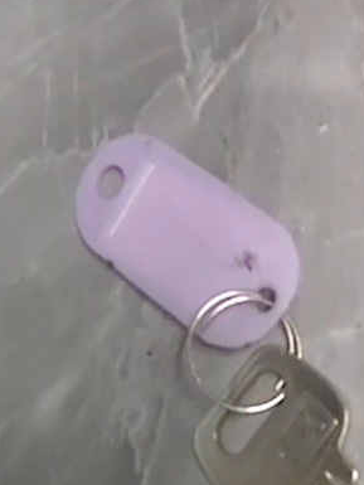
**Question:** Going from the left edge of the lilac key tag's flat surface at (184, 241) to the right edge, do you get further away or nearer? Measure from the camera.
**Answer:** Nearer.

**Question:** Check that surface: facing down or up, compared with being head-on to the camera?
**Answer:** Up.

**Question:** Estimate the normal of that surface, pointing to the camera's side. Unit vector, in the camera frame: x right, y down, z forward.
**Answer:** x=-0.48, y=-0.20, z=-0.86

